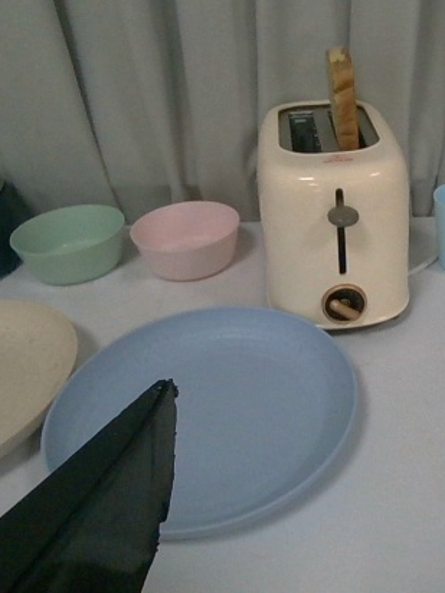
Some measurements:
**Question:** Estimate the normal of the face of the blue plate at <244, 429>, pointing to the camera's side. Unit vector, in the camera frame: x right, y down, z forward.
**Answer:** x=-0.16, y=-0.82, z=-0.55

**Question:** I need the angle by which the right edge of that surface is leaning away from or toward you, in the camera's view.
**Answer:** toward me by 12°

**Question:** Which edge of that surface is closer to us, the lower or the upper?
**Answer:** the lower edge

